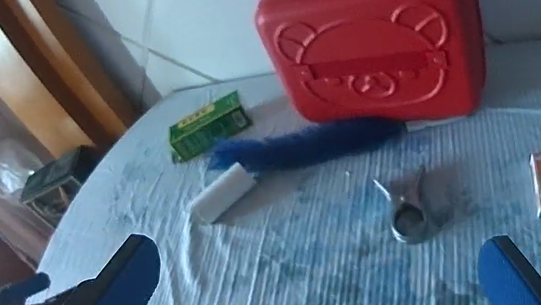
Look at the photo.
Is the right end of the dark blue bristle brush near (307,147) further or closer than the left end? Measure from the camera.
Closer.
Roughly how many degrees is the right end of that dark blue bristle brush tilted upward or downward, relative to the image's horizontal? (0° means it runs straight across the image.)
Up by 10 degrees.
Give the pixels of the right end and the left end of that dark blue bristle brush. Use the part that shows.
(407,128) and (207,165)
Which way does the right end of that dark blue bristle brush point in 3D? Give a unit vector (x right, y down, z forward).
(0.91, -0.16, -0.39)
